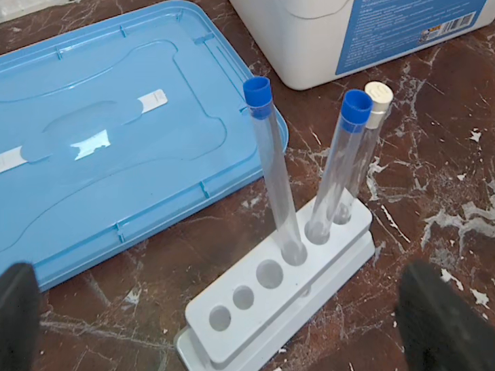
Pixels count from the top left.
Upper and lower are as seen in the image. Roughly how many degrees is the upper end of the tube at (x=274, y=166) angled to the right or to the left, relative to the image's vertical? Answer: left by 11 deg
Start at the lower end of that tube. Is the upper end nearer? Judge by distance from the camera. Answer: yep
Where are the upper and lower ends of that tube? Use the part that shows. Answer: (x=256, y=77) and (x=294, y=265)
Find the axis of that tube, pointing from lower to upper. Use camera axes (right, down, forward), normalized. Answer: [-0.19, -0.74, -0.64]
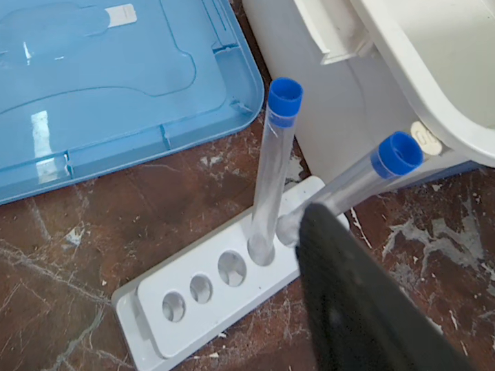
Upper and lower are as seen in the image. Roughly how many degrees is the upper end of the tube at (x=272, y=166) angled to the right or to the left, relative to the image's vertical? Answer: right by 9 deg
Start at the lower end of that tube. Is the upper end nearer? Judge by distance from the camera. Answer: yep
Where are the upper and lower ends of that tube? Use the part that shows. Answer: (x=285, y=78) and (x=257, y=264)
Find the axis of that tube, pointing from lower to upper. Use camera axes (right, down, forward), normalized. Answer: [0.10, -0.58, -0.80]
